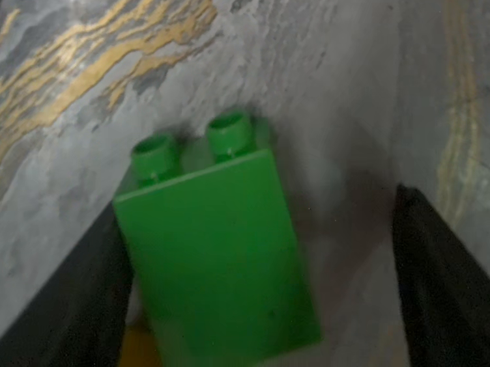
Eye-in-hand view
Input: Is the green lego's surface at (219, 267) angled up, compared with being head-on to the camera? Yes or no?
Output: No.
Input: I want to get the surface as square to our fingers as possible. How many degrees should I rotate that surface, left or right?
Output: Turn it 2 degrees right.
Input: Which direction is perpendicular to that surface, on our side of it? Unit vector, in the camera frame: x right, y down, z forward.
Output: [-0.05, 0.46, -0.88]
